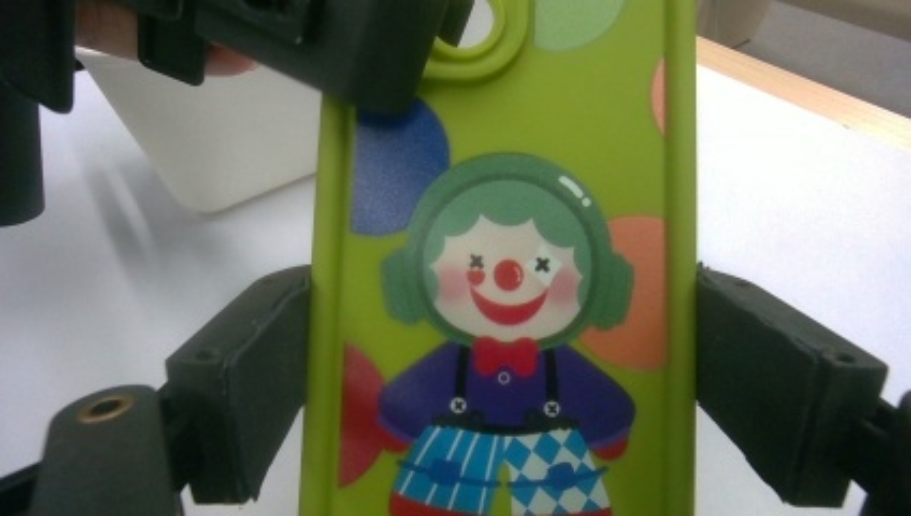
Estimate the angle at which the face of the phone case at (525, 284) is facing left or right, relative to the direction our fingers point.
1° left
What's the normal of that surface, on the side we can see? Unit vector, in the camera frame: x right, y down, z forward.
[-0.01, -0.04, -1.00]
